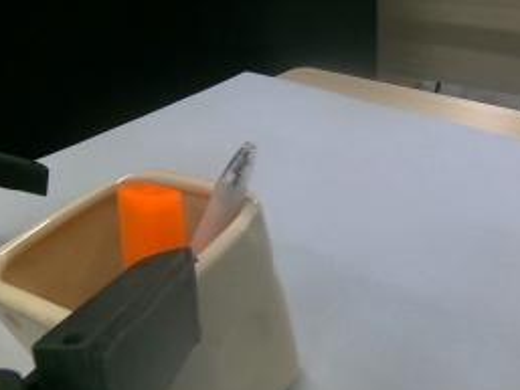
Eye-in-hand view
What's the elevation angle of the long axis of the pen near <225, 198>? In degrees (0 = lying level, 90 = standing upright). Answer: 50 degrees
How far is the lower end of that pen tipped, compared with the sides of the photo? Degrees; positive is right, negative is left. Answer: -27
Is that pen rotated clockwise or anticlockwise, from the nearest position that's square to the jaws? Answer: clockwise
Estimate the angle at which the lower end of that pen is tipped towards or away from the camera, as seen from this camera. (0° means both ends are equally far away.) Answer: away from the camera by 24 degrees
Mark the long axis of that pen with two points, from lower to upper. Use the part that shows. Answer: <197, 254> and <254, 143>
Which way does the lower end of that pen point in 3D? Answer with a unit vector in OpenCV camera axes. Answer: (-0.44, 0.82, 0.37)
